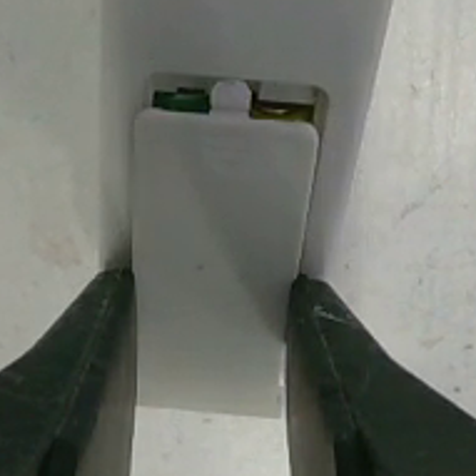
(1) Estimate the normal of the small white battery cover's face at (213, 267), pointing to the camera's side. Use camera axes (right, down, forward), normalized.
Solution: [-0.02, 0.69, -0.73]
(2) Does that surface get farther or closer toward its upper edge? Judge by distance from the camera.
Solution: Closer
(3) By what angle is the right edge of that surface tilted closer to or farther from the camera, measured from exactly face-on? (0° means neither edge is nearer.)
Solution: Closer by 3°
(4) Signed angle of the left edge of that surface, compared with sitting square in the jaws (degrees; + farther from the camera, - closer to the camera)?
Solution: 2
